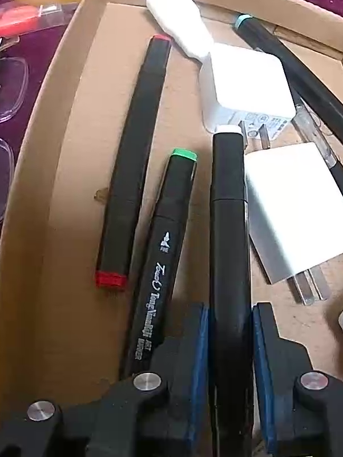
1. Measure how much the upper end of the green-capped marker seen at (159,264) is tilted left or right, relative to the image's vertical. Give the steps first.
Ends: upper (187,150); lower (137,378)
Result: 12 degrees right
